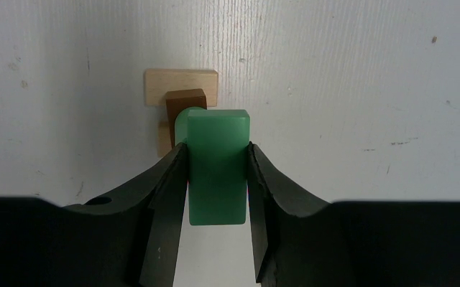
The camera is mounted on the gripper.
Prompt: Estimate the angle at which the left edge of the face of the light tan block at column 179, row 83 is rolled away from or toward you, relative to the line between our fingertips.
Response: Toward by 10 deg.

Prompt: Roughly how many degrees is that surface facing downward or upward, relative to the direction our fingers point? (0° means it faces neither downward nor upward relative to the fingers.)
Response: Up by 36 deg.

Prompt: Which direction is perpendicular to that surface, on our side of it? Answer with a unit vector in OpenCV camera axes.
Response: x=0.17, y=0.33, z=-0.93

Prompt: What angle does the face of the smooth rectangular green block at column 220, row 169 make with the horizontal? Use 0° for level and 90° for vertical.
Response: 8 deg.

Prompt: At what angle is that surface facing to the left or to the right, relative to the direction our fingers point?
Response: Right by 5 deg.

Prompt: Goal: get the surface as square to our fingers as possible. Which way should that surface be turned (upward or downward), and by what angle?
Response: Turn it down by 39 deg.

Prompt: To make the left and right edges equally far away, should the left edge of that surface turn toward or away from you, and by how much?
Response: Turn it away from me by 2 deg.

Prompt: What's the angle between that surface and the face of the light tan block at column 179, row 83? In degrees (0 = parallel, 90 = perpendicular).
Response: 7 deg.

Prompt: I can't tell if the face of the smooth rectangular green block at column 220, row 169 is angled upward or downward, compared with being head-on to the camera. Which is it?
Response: Down.

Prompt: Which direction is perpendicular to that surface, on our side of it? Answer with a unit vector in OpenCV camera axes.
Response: x=0.06, y=0.29, z=-0.96

